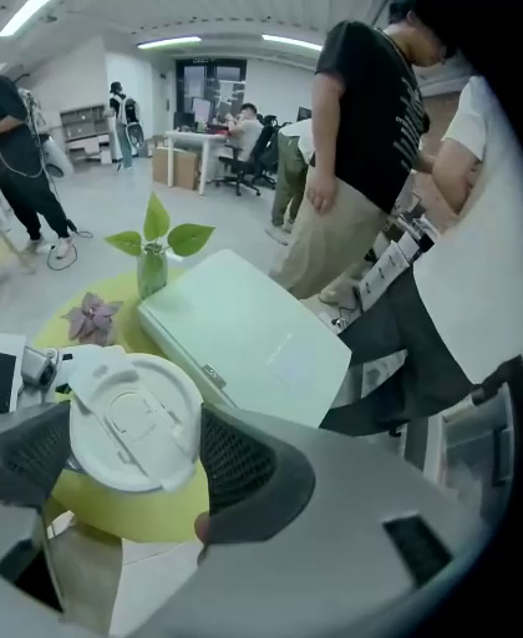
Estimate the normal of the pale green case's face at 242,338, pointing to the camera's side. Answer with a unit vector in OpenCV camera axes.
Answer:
[0.46, -0.52, -0.72]
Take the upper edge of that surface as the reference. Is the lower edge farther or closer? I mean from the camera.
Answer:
closer
